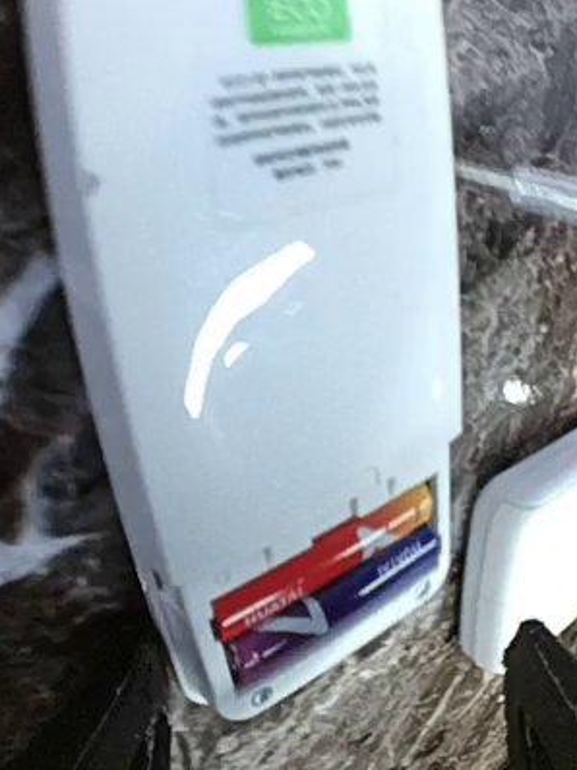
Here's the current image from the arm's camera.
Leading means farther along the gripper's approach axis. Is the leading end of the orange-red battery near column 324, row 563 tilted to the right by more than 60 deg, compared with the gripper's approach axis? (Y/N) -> N
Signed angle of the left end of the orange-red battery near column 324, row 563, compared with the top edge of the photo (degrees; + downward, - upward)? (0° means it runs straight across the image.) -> 30
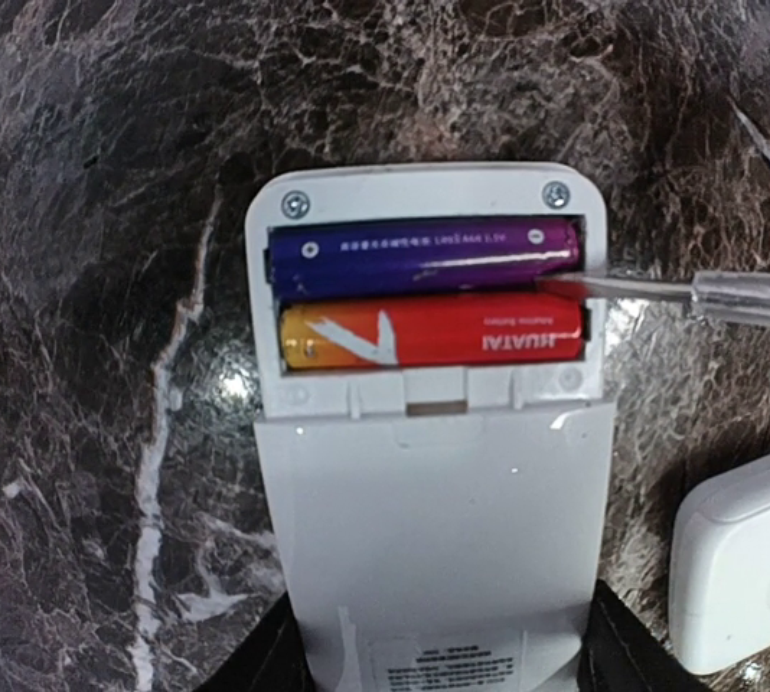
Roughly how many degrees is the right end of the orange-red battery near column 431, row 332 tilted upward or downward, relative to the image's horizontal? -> 3 deg up
